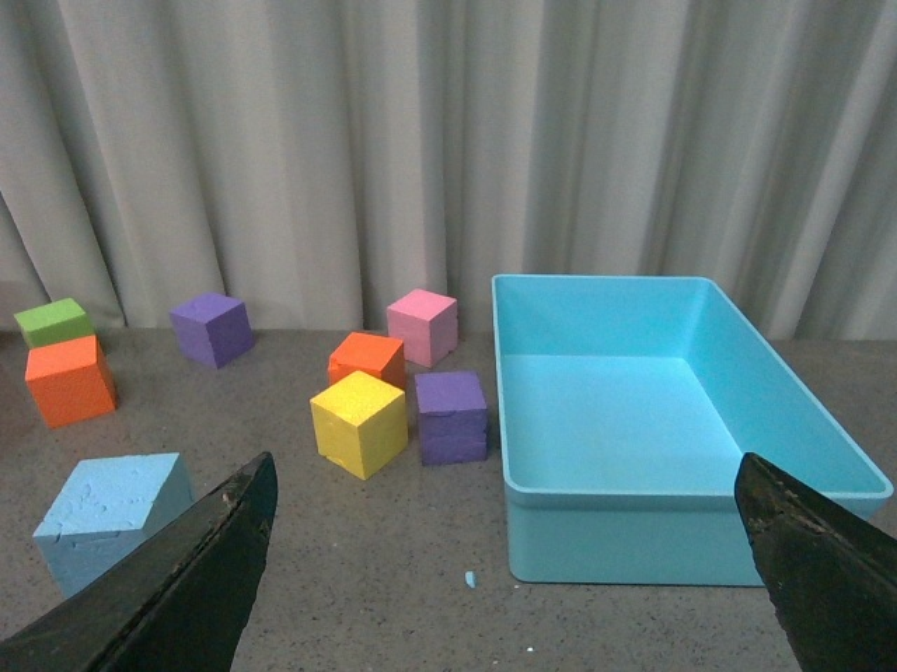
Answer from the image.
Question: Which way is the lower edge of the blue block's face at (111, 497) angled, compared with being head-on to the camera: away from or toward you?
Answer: Toward.

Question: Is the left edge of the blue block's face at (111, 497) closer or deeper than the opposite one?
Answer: Deeper.

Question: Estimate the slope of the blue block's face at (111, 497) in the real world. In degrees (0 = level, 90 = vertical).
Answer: 5°.

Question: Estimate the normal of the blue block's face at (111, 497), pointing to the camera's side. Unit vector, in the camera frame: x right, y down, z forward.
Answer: [-0.07, -0.84, -0.54]

